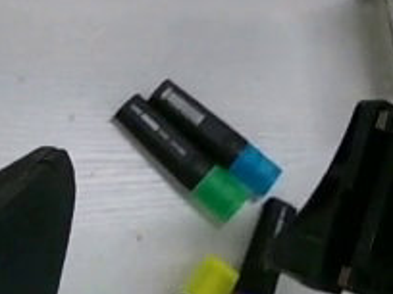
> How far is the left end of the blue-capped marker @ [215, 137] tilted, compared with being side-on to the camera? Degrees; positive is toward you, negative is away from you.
3
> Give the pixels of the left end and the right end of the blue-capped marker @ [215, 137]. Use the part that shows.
[158, 88] and [272, 186]
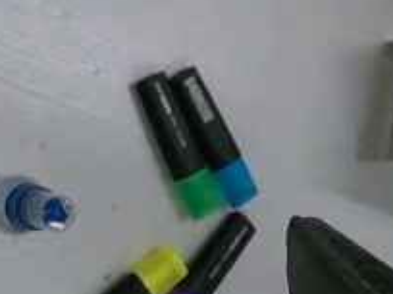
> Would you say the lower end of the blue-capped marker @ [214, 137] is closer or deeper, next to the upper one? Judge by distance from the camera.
Deeper.
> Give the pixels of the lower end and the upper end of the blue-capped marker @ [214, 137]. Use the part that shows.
[247, 204] and [181, 71]
